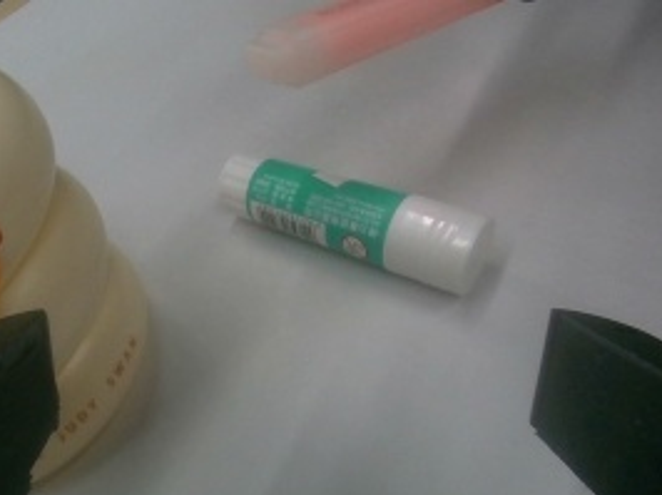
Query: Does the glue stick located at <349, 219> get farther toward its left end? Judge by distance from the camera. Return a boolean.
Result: true
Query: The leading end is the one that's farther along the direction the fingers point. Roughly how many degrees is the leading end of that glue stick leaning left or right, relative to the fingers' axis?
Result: left by 52 deg
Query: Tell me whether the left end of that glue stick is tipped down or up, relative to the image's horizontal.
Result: up
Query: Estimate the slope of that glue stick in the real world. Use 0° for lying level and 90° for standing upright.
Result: 1 deg
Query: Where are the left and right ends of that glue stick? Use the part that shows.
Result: <218, 179> and <489, 262>
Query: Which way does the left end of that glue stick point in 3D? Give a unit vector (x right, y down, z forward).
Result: (-0.86, -0.30, 0.42)
